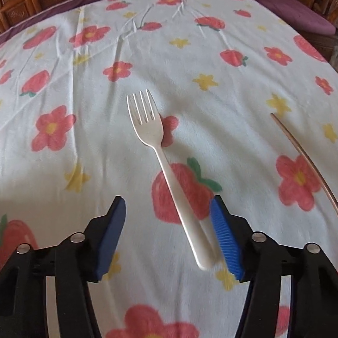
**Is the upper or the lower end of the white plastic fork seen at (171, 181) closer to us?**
Lower

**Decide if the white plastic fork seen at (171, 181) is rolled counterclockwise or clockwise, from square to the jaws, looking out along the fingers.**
Counterclockwise

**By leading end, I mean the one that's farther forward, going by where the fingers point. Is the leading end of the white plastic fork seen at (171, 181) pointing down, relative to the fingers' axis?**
No

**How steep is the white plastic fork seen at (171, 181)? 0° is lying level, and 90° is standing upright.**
0°

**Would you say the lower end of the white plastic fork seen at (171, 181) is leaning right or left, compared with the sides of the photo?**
Right

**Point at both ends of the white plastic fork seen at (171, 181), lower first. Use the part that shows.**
(210, 268) and (134, 93)

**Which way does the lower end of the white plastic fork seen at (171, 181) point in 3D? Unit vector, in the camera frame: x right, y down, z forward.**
[0.38, 0.86, -0.33]

